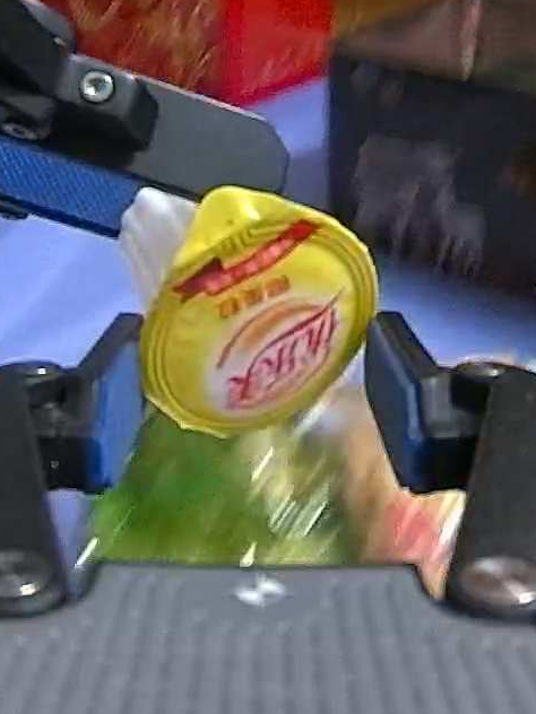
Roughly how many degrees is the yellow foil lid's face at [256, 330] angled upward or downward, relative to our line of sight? Downward by 29°.
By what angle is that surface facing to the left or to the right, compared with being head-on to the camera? To the right by 22°.
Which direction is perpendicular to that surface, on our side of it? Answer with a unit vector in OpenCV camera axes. (0.34, 0.48, -0.81)
